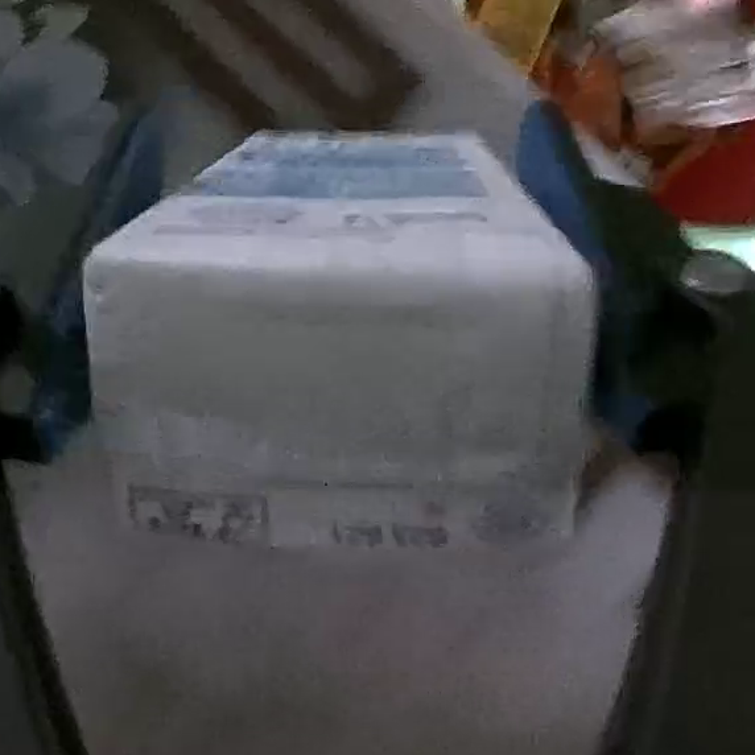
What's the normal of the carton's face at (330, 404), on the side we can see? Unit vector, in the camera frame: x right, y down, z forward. x=0.01, y=0.46, z=-0.89
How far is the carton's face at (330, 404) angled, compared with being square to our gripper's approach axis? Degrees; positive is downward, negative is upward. -21
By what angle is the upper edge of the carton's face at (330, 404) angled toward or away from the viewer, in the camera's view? 29° toward
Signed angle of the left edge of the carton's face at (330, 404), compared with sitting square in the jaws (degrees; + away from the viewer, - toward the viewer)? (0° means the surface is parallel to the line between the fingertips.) 2
